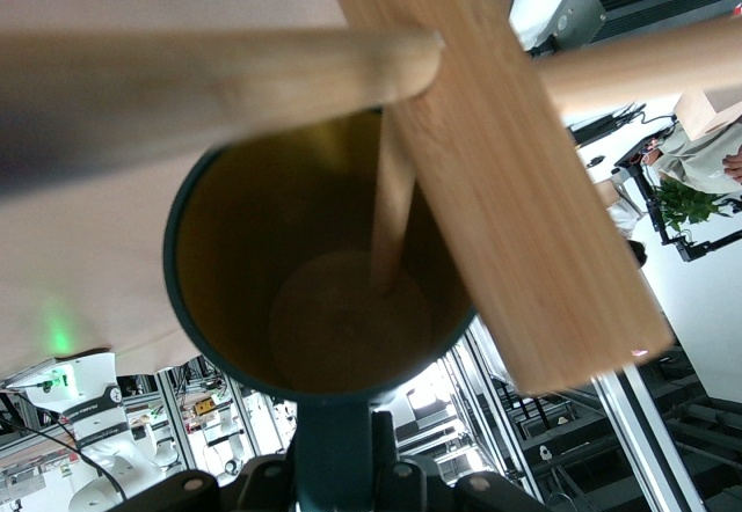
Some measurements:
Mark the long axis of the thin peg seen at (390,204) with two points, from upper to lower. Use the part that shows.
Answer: (398,110) and (383,293)
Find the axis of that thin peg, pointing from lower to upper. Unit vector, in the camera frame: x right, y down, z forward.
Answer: [0.00, -0.39, -0.92]
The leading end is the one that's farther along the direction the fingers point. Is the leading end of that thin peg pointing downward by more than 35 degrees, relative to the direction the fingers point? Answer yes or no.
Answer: No.
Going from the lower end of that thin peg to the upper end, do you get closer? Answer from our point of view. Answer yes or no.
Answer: Yes.
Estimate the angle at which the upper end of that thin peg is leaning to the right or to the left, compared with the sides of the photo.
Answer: Right by 5 degrees.
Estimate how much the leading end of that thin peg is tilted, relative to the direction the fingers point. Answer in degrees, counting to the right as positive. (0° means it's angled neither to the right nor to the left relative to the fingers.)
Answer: -1
